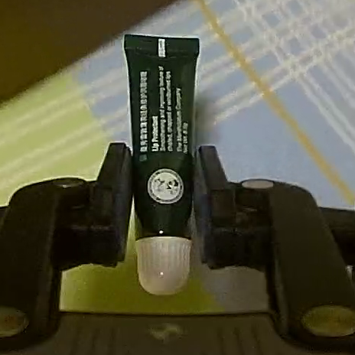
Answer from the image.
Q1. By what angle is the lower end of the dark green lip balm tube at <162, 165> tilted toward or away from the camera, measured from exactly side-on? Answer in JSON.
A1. {"direction": "toward", "degrees": 23}

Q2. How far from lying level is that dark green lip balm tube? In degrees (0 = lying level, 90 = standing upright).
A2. 3 degrees.

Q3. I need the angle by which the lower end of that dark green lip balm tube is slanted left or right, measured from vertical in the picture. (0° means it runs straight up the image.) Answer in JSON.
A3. {"direction": "right", "degrees": 1}

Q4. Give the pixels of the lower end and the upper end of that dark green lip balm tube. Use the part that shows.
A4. <165, 294> and <160, 34>

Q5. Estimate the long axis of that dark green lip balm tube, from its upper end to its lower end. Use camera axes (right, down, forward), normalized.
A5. (0.03, 0.94, -0.34)

